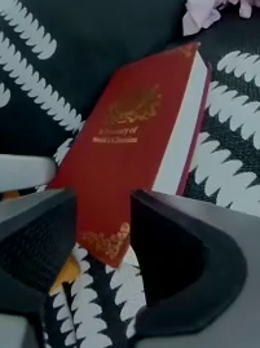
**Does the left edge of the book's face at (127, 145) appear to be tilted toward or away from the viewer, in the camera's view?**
Away.

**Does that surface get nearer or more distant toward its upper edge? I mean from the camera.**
More distant.

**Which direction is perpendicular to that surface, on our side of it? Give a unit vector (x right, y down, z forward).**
x=-0.54, y=-0.36, z=-0.76

